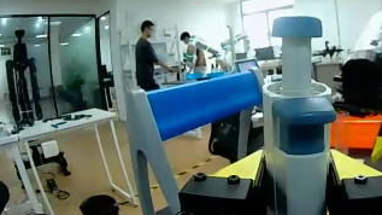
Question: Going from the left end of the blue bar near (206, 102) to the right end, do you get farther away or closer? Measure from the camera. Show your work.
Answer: Ends: right (259, 86); left (153, 117)
Axis, left to right (right, down, forward): [0.74, -0.23, 0.63]
Result: Farther away.

